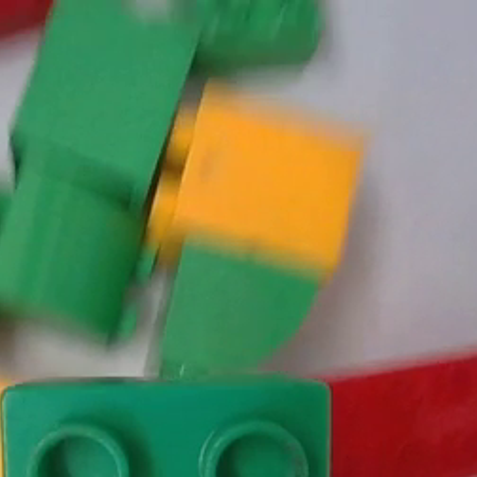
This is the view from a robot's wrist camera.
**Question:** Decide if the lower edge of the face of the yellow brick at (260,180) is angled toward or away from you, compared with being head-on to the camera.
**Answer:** Toward

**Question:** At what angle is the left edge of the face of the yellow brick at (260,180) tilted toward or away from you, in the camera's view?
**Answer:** 15° toward

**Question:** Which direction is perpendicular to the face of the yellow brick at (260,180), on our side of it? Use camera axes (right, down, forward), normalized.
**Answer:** x=0.22, y=-0.30, z=-0.93

